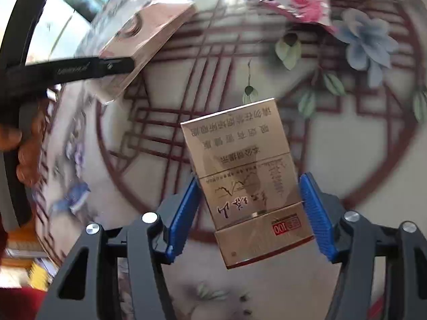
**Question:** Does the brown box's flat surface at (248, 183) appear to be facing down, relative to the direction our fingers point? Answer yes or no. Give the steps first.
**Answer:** Normal (right, down, forward): [-0.05, -0.03, -1.00]
Fingers: [0.17, -0.42, 0.89]
Result: No.

